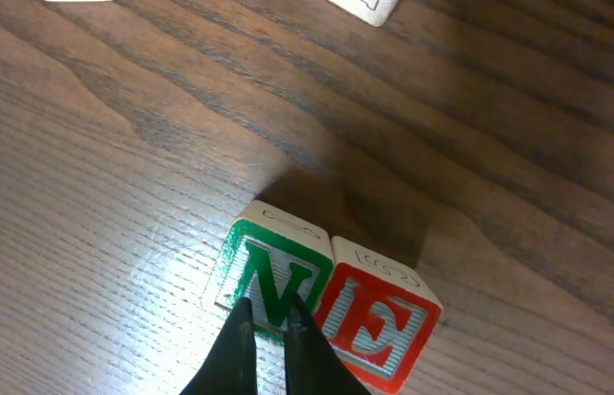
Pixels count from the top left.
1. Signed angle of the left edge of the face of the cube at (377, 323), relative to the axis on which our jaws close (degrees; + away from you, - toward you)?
8
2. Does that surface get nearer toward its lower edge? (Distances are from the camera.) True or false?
False.
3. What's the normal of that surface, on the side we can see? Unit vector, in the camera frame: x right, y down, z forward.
[-0.01, 0.13, -0.99]
